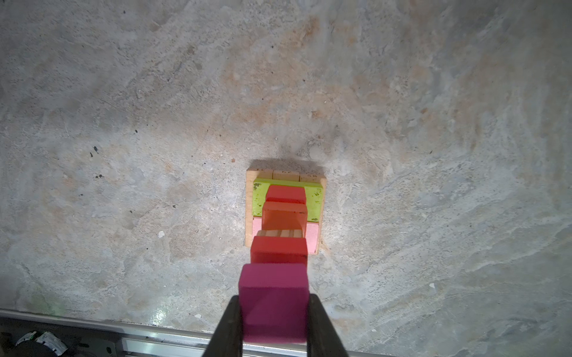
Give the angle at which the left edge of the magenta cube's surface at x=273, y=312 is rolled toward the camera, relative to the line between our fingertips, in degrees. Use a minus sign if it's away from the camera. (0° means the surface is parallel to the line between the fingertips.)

-2

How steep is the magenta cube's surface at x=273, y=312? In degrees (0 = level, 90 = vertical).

13 degrees

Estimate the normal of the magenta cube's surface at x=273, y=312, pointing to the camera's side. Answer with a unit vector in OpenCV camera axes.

(0.03, 0.00, -1.00)

